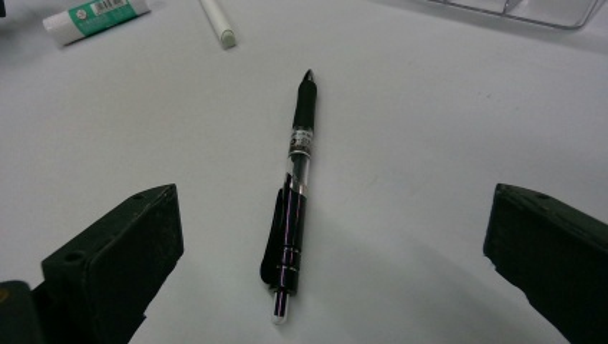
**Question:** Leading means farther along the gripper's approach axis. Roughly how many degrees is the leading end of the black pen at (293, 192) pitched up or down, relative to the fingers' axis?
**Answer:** 38° up.

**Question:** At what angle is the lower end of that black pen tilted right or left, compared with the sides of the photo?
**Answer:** 9° left.

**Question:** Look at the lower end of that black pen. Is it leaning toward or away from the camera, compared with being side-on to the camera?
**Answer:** Toward.

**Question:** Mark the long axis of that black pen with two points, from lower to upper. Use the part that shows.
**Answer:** (273, 321) and (312, 71)

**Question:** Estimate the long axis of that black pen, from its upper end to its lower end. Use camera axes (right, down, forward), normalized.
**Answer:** [-0.12, 0.82, -0.56]

